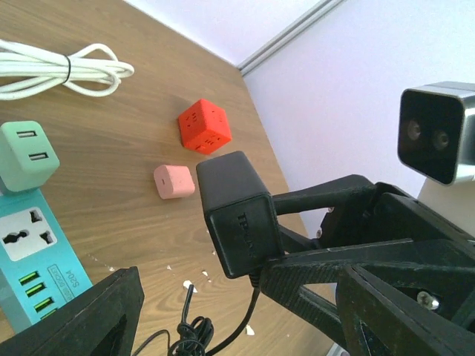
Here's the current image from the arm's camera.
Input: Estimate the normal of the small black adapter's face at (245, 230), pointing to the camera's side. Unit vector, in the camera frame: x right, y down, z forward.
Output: [0.18, 0.37, -0.91]
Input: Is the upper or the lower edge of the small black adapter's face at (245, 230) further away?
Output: Lower.
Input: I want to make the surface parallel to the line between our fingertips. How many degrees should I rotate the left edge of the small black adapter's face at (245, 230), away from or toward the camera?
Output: Turn it 10° away from the camera.
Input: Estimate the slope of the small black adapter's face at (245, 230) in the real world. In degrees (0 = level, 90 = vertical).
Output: 65°.
